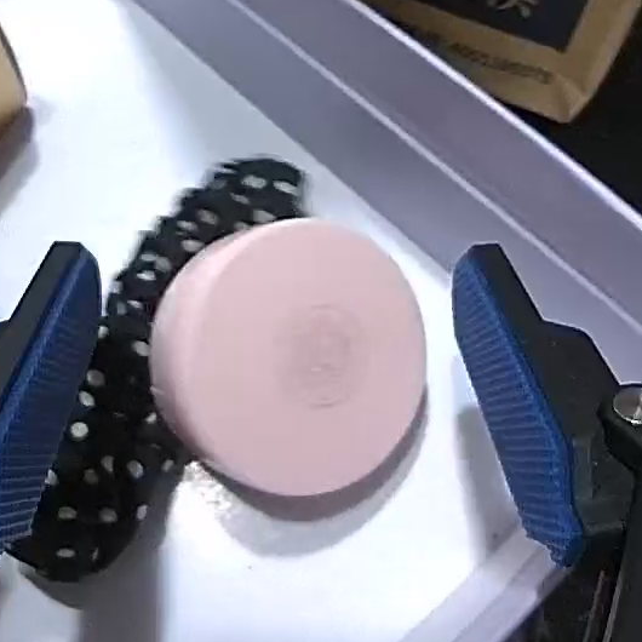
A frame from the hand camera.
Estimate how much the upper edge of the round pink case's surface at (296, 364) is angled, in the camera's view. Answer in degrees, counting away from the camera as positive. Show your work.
Normal (right, down, forward): x=0.45, y=0.03, z=-0.89
Result: -5
